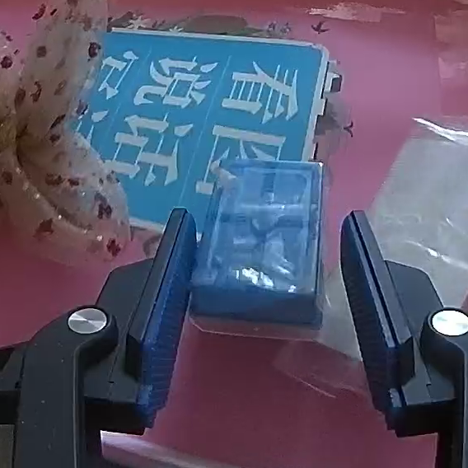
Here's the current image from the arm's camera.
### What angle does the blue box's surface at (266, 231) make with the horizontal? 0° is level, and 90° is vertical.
14 degrees

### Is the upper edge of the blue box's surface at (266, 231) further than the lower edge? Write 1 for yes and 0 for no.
1

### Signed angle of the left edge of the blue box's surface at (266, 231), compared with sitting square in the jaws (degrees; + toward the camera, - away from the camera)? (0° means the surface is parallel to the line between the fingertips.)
-1

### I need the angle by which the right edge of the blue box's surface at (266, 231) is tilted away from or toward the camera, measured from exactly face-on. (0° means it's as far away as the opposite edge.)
1 degree toward

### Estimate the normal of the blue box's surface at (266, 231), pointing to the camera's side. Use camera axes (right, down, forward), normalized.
(-0.05, -0.60, -0.80)

